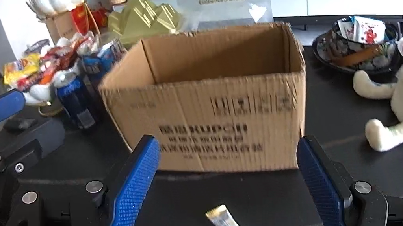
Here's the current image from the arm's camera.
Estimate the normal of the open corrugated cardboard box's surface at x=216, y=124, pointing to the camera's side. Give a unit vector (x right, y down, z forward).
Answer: (-0.18, 0.67, -0.72)
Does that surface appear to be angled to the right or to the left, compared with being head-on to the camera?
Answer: left
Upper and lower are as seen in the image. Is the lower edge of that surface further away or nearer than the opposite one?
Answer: further away
